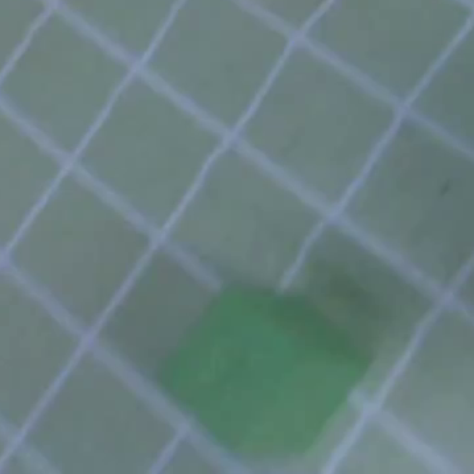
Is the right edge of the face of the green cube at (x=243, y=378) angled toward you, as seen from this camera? yep
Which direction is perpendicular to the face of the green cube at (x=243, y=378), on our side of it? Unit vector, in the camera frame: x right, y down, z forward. (-0.65, -0.12, -0.75)
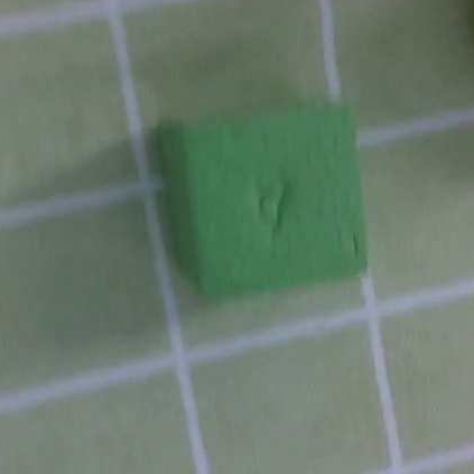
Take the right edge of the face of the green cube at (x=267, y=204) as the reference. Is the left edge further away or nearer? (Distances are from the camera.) nearer
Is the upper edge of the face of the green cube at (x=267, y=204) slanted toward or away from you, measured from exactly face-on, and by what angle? 6 degrees toward me
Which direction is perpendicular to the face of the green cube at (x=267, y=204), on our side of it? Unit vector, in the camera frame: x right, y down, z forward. (0.22, 0.13, -0.97)
